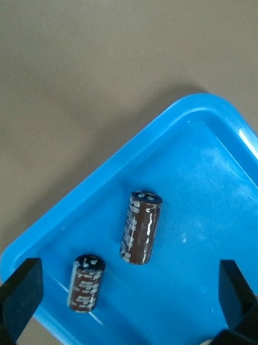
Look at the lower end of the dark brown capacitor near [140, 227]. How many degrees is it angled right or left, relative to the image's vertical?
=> left by 11°
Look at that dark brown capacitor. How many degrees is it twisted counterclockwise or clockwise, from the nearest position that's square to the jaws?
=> clockwise by 12°
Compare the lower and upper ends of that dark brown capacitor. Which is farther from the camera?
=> lower
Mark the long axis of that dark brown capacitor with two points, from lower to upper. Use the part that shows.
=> [133, 263] and [147, 191]
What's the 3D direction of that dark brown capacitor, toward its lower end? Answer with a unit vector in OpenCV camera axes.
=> [-0.17, 0.96, 0.24]
